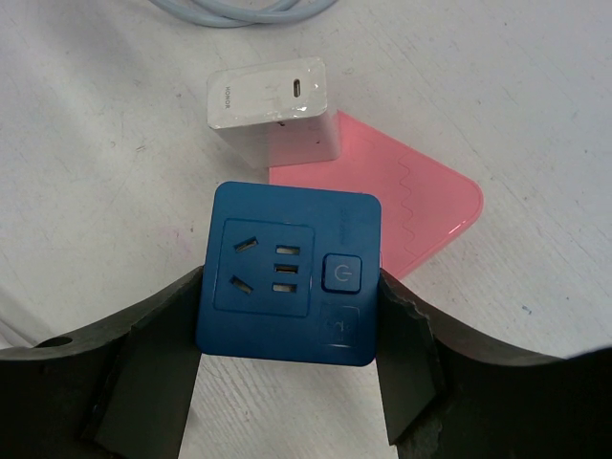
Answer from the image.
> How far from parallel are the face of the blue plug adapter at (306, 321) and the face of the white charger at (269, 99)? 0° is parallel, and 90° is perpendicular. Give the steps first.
Normal (right, down, forward): (0.04, -0.29, -0.96)
Other normal: (-0.17, -0.19, -0.97)
Result: 13°
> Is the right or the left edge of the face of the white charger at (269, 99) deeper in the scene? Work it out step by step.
Normal (right, down, forward): (-0.17, -0.19, -0.97)
Result: The left edge
